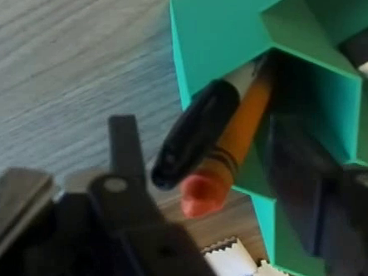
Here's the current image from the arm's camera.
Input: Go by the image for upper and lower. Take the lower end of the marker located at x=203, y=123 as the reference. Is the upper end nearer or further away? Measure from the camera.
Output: Further away
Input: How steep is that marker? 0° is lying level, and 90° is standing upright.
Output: 58 degrees
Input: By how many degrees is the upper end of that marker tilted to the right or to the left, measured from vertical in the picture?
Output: To the right by 38 degrees
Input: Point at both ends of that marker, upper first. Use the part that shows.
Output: x=252, y=59 and x=155, y=185
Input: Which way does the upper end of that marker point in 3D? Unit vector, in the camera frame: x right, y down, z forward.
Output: [0.47, -0.60, 0.65]
